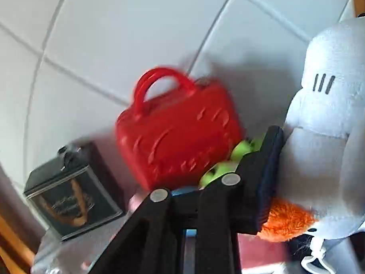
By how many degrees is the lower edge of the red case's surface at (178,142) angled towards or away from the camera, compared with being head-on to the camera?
away by 22 degrees

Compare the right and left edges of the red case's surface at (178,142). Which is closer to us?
left

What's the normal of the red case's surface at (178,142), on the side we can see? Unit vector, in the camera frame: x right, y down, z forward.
[0.19, 0.35, -0.92]

